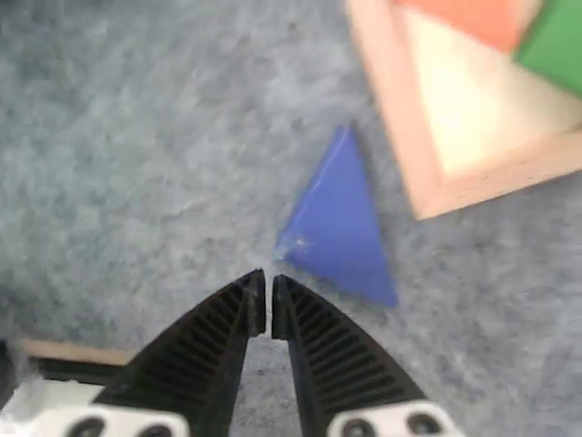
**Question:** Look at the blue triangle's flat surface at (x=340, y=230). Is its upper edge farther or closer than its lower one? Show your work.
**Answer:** Normal (right, down, forward): (-0.02, 0.46, -0.89)
Result: Closer

